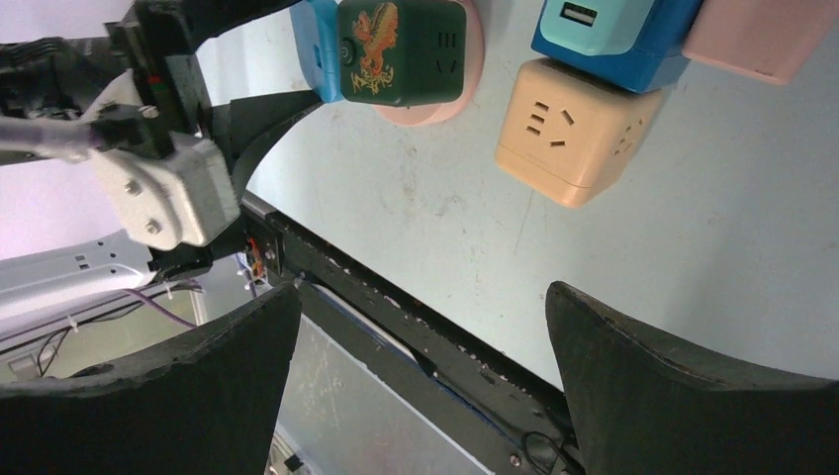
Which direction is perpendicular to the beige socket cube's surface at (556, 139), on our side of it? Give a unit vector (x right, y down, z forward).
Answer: x=-0.69, y=0.33, z=-0.64
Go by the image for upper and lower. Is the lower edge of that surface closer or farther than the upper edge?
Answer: Farther.
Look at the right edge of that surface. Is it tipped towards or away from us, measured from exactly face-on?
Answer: Towards.
